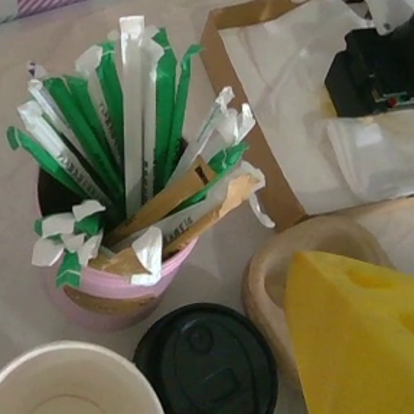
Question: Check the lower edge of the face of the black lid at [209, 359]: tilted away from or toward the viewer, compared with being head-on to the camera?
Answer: Toward the viewer

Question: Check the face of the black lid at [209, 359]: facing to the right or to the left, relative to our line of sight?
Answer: To the right

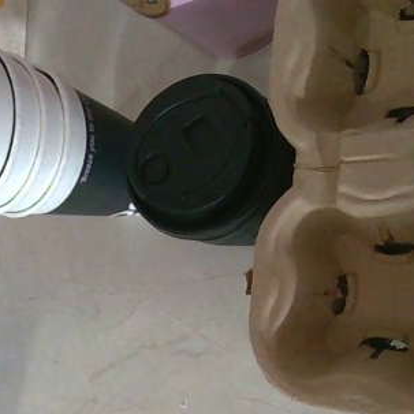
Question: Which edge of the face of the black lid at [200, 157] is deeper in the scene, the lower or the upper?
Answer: The upper edge

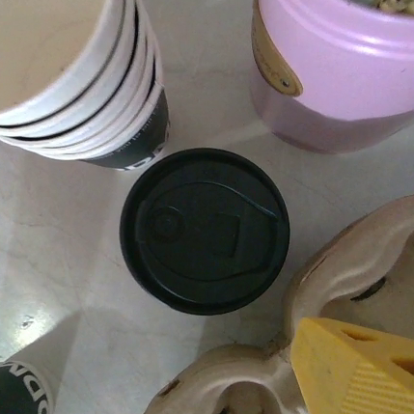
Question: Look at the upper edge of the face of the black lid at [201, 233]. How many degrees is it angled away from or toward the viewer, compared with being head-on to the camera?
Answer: 0 degrees

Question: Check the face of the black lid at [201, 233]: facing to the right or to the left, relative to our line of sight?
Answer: To the right

